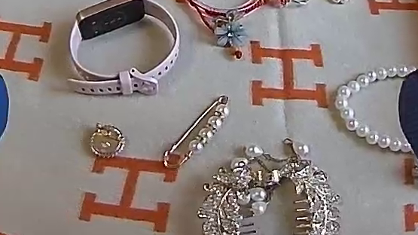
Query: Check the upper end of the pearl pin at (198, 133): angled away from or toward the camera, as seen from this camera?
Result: away from the camera
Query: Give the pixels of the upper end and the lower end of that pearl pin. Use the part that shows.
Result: (228, 98) and (167, 168)
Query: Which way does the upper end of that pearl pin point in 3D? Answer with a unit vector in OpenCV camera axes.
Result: (0.61, -0.74, 0.29)
